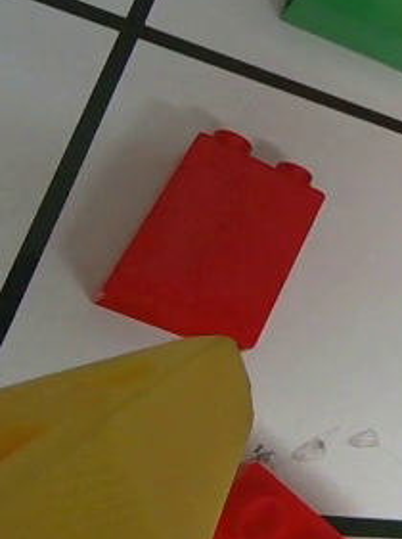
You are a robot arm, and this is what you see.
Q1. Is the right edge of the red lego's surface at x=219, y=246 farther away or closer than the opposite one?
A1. farther away

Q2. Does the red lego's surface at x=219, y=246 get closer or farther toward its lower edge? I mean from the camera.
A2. closer

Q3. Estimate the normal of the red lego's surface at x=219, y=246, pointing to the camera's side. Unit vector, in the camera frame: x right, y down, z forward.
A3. [0.20, -0.16, -0.97]

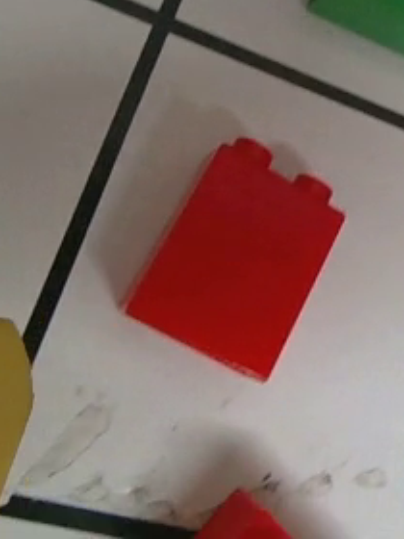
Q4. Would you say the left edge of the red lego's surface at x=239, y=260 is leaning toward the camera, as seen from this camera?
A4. yes

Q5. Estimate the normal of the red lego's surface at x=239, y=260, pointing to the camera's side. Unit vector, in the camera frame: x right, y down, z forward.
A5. [0.19, -0.03, -0.98]

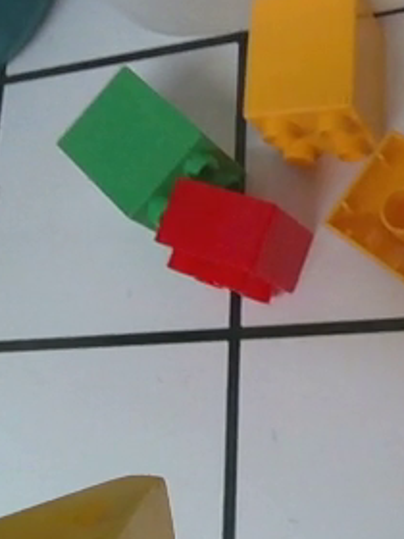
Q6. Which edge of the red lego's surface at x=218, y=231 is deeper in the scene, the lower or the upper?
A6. upper

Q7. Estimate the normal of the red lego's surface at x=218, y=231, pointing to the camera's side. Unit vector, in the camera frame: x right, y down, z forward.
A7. [-0.45, -0.21, -0.87]

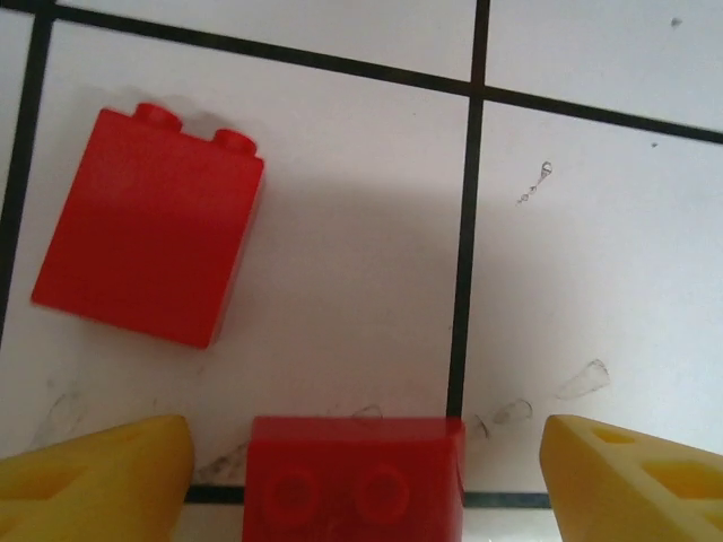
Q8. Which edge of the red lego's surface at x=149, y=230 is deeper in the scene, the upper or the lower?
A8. upper

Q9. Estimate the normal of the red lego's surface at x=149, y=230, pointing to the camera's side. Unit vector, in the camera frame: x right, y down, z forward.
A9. [0.18, -0.08, -0.98]

